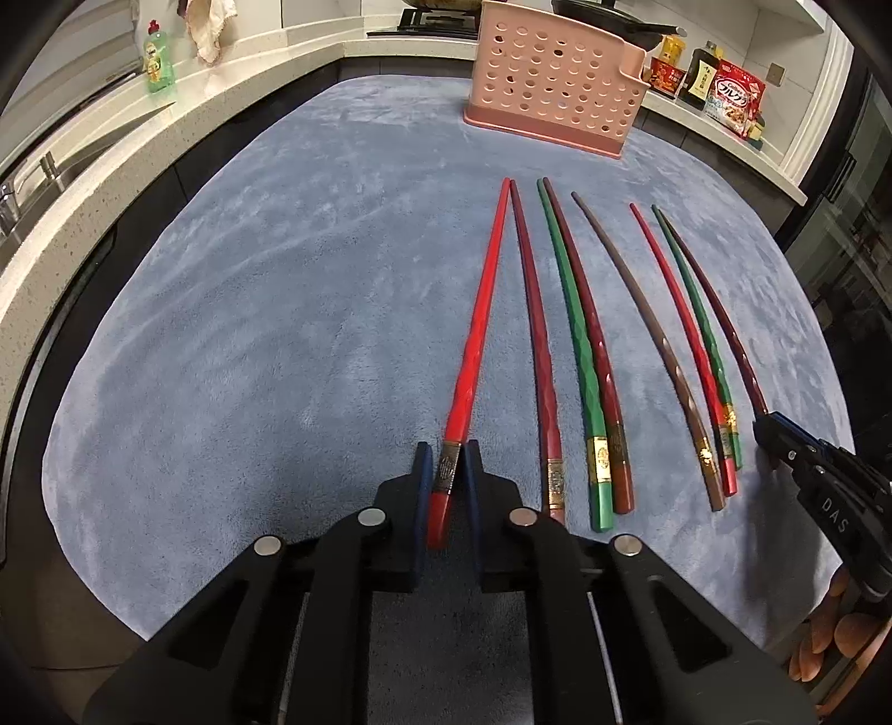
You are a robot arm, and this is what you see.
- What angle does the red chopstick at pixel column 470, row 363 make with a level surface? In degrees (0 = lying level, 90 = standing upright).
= 0°
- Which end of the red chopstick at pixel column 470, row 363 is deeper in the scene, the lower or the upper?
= upper
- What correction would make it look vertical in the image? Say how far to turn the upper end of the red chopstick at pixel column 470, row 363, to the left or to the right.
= turn it 12° left
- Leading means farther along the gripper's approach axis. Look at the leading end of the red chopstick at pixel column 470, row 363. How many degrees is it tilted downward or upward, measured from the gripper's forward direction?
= 43° up
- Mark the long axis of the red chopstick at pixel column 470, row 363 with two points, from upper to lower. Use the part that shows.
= column 507, row 177 and column 428, row 547
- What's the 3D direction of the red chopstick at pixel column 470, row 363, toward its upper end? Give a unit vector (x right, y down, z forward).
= [0.21, -0.83, 0.51]
